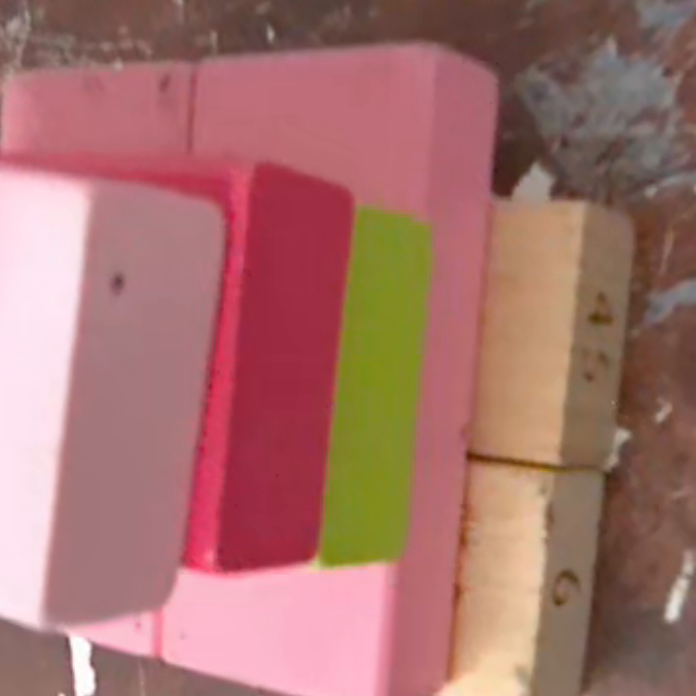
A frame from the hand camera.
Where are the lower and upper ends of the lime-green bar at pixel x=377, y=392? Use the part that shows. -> x=362, y=569 and x=393, y=210
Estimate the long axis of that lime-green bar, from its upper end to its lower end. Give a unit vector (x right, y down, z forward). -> x=-0.09, y=1.00, z=-0.02
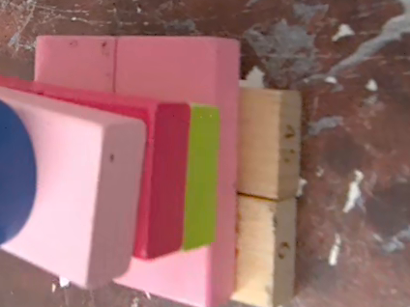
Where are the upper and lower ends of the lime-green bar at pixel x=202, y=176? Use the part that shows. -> x=204, y=105 and x=199, y=251
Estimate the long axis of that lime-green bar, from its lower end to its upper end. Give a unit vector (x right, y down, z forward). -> x=0.06, y=-0.99, z=-0.12
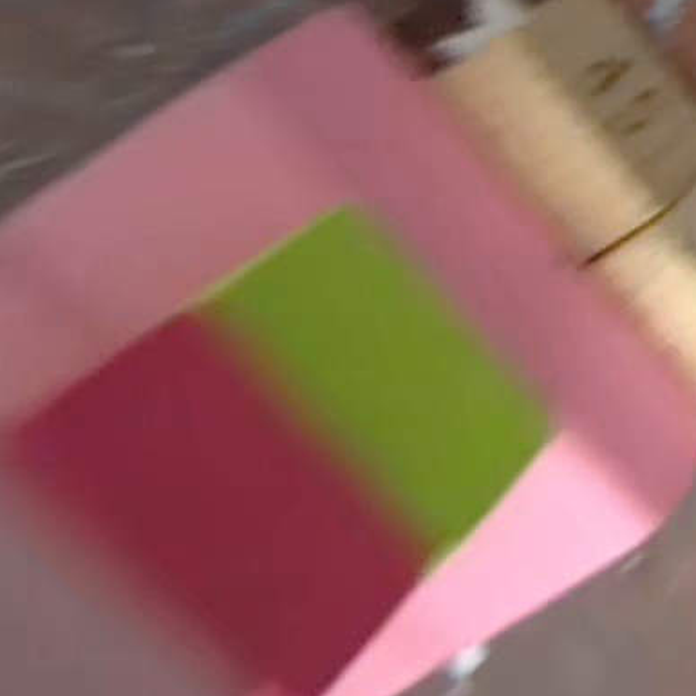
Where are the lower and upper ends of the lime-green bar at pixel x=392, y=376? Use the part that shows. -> x=503, y=504 and x=278, y=245
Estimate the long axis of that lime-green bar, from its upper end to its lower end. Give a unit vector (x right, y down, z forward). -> x=0.62, y=0.78, z=0.09
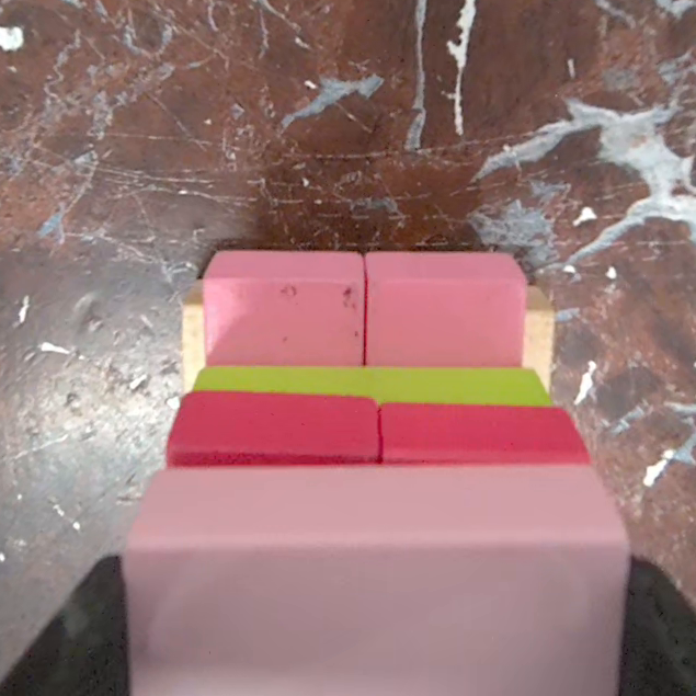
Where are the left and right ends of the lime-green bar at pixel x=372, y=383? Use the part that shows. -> x=195, y=376 and x=550, y=389
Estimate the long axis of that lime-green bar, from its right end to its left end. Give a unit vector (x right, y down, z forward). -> x=-1.00, y=-0.04, z=0.06
